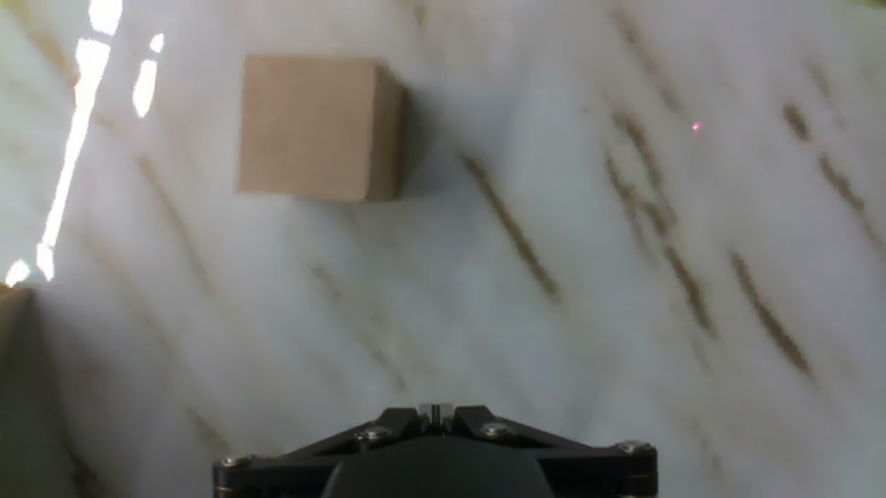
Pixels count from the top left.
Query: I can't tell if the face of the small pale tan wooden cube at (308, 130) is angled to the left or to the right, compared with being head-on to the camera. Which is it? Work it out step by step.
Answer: Normal (right, down, forward): x=-0.11, y=0.07, z=-0.99
Result: To the left.
